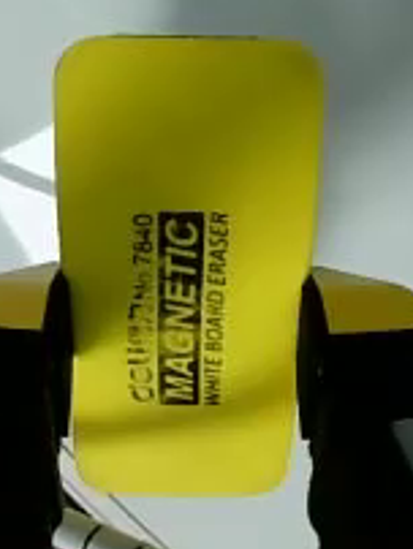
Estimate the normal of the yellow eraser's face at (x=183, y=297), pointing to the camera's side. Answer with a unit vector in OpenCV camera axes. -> (0.01, 0.40, -0.92)
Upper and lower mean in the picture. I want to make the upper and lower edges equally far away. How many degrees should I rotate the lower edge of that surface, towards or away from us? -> turn it 26° towards us
